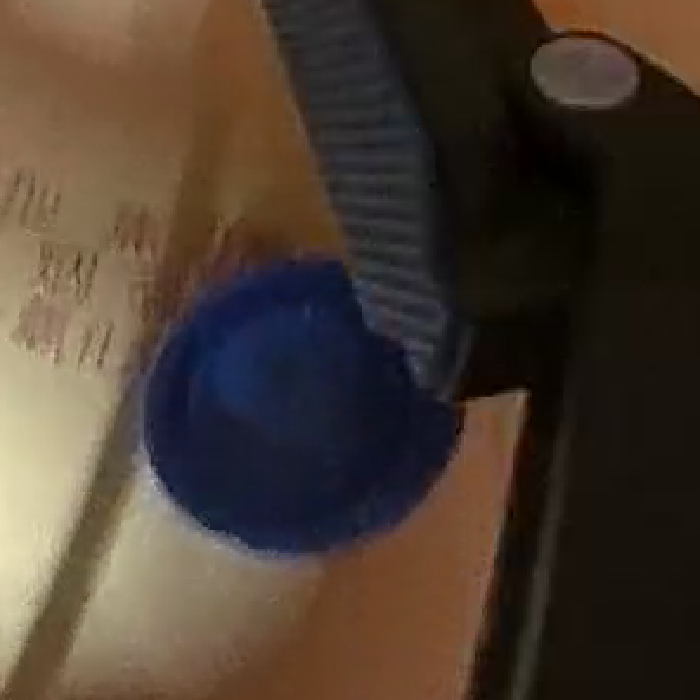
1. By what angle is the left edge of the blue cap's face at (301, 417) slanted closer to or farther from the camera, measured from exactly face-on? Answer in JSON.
{"direction": "closer", "degrees": 3}
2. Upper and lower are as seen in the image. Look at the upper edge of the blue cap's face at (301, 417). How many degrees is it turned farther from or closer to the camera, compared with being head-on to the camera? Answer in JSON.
{"direction": "closer", "degrees": 7}
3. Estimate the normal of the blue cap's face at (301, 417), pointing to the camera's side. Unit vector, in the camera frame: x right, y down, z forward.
(0.08, 0.07, -0.99)
